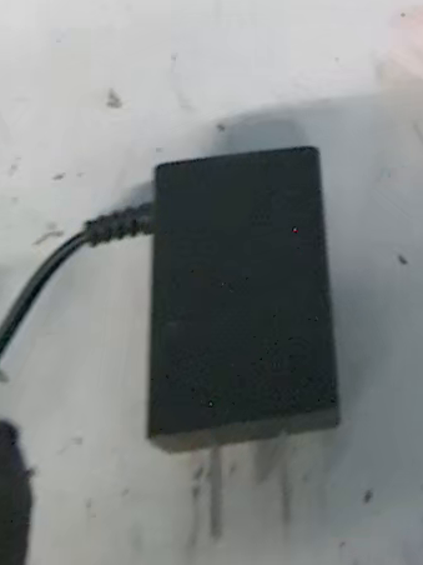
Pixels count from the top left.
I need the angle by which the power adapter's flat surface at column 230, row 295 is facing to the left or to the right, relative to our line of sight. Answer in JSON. {"direction": "left", "degrees": 16}
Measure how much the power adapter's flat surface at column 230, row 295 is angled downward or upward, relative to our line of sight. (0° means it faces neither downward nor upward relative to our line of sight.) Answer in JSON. {"direction": "up", "degrees": 12}
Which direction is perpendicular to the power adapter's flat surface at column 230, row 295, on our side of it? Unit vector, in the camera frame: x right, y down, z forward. (-0.28, -0.22, -0.93)
